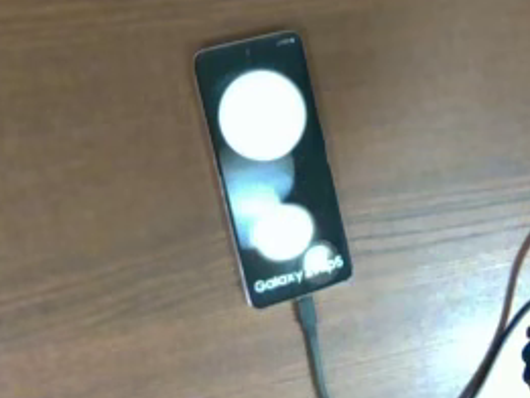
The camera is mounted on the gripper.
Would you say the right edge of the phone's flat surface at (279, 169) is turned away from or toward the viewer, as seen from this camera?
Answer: away from the viewer
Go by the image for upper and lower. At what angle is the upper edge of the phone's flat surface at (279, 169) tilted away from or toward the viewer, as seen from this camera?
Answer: toward the viewer by 6 degrees
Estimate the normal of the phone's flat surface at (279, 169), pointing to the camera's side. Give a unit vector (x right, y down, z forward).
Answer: (0.26, 0.14, -0.96)
